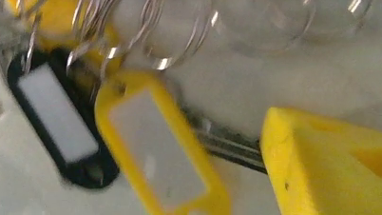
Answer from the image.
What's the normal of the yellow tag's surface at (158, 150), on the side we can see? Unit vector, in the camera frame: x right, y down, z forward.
(-0.11, 0.37, -0.92)
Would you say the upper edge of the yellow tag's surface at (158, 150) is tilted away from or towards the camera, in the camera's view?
Towards the camera
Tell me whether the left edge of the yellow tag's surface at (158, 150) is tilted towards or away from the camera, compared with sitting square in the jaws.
Away from the camera
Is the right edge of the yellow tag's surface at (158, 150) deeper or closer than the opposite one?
Closer
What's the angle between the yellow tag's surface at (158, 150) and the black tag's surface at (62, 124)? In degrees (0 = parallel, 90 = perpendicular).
1°
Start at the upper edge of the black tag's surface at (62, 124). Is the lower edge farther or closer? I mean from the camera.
Farther
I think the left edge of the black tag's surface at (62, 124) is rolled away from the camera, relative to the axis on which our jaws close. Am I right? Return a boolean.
True
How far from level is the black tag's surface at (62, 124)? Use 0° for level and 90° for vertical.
6°
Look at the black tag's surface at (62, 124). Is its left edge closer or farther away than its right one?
Farther away
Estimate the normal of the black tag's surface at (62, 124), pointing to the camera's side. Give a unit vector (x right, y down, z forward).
(-0.14, 0.38, -0.92)
